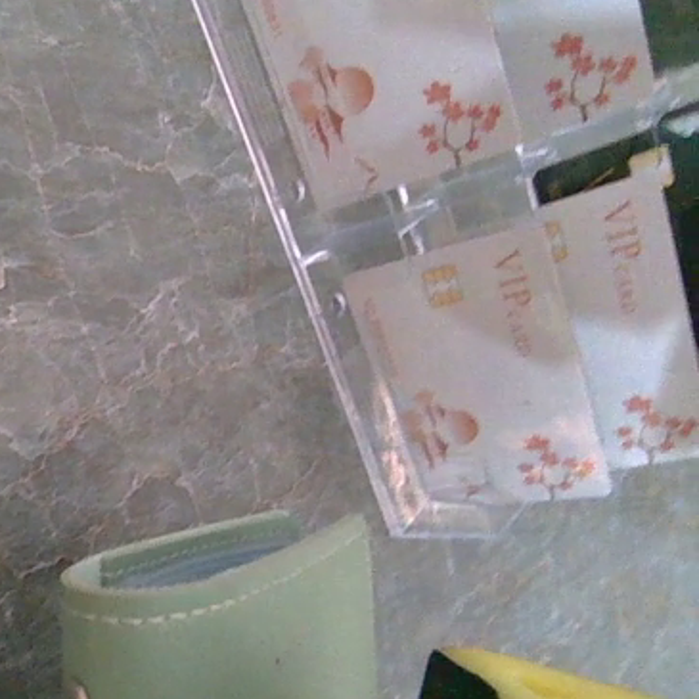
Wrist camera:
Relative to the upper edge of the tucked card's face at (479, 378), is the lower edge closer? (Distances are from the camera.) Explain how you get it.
Normal (right, down, forward): (-0.23, 0.42, -0.88)
Result: Nope.
